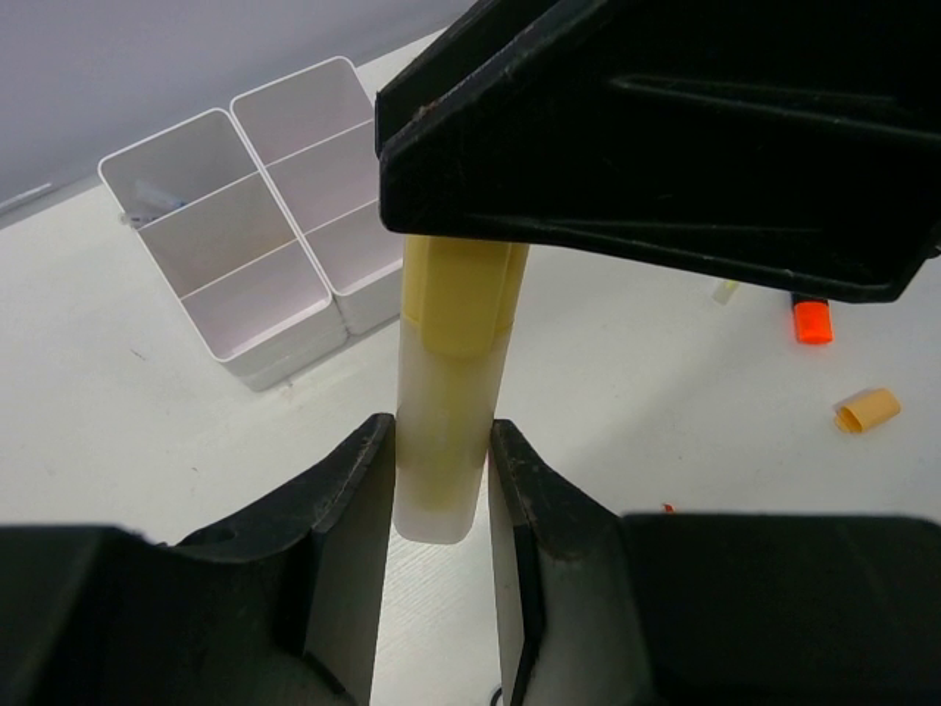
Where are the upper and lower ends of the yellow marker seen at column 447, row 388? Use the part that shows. column 468, row 238 and column 426, row 542
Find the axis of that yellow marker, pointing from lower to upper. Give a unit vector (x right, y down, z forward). (0.13, -0.80, -0.59)
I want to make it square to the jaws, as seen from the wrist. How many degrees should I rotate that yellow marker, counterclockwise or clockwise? turn it 7° counterclockwise
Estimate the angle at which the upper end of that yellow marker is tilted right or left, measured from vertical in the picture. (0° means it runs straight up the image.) 8° right
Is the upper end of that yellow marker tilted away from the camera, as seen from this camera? no
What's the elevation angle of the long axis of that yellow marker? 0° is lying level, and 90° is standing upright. 59°
